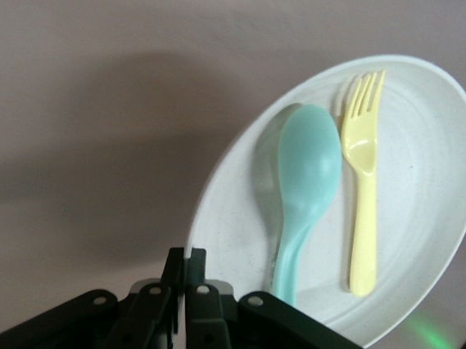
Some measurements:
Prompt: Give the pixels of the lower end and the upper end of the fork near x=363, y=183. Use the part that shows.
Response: x=367, y=298 and x=358, y=73

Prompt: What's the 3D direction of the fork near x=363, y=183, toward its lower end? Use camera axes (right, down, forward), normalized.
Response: x=0.19, y=0.88, z=0.44

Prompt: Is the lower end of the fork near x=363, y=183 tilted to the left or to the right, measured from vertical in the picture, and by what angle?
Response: right by 2 degrees

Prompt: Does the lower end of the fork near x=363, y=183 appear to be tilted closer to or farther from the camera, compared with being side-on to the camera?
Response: farther

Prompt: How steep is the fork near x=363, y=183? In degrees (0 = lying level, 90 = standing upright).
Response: 4 degrees

